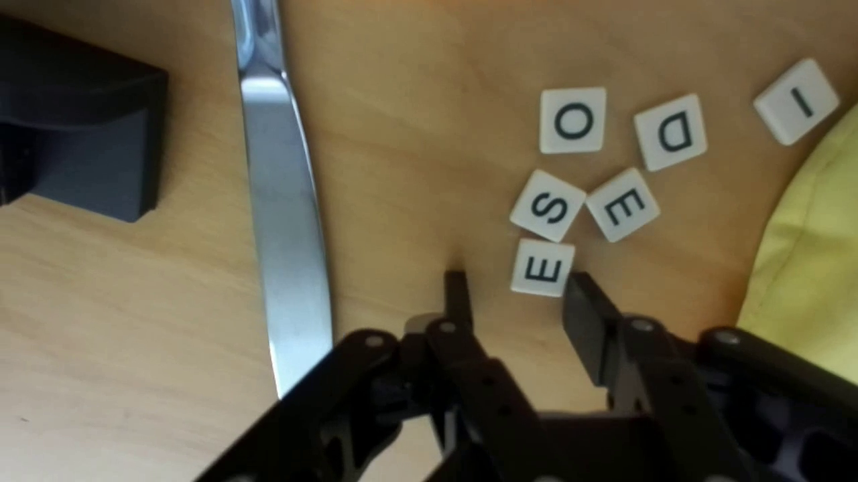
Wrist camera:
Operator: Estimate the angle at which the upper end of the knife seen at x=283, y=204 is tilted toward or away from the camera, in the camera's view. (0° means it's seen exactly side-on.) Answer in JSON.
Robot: {"direction": "toward", "degrees": 17}
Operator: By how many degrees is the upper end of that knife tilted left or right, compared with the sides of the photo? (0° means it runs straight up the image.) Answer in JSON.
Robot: {"direction": "left", "degrees": 8}
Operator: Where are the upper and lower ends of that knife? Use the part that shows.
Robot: x=254, y=0 and x=310, y=391
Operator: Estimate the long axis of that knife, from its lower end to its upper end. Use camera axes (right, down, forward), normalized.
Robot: x=-0.03, y=-0.94, z=-0.35
